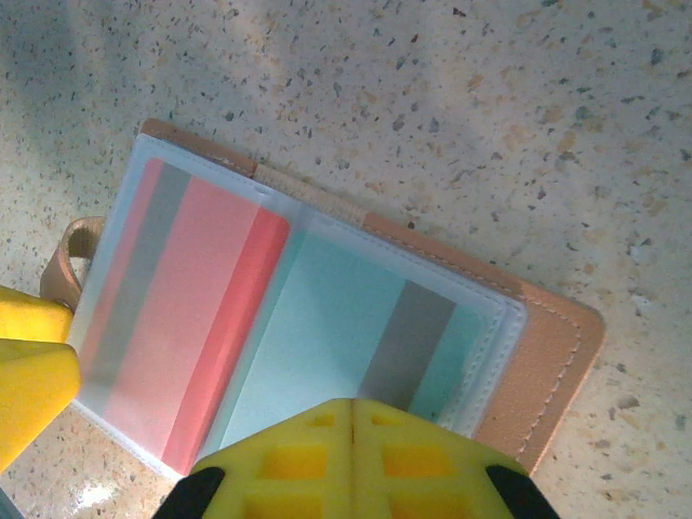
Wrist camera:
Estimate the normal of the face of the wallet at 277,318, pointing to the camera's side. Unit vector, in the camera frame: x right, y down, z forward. (-0.44, -0.06, -0.90)
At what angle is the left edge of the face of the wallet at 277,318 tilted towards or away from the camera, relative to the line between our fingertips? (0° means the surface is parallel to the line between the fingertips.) Away by 25°.
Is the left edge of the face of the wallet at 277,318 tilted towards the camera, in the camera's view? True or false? False.
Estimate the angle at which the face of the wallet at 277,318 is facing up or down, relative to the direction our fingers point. Up by 30°.
